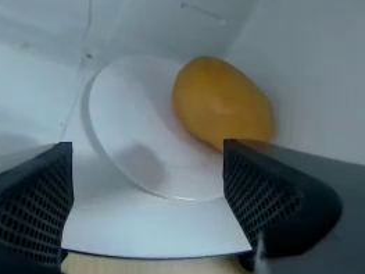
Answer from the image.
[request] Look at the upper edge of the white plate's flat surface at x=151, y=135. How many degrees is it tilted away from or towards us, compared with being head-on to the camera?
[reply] away by 33°
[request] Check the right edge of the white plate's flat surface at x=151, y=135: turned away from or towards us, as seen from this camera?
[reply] away
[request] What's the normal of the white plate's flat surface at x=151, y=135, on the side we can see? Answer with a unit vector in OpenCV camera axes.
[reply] (0.44, -0.52, -0.73)
